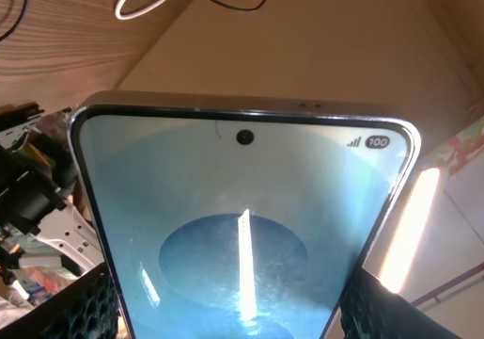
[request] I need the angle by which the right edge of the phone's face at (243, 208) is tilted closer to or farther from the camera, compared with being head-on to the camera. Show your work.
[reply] Normal (right, down, forward): x=0.02, y=0.56, z=-0.83
Result: 2° farther
